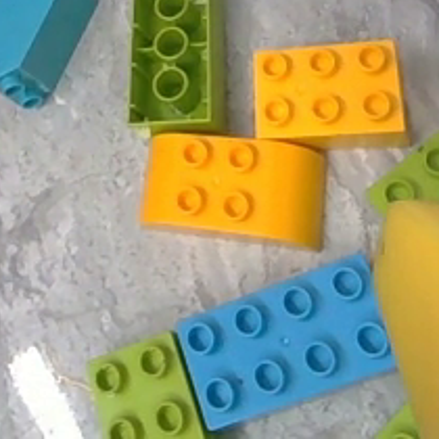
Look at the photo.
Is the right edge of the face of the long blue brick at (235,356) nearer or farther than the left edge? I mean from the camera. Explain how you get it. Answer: Normal (right, down, forward): [-0.27, -0.20, -0.94]
Result: Nearer
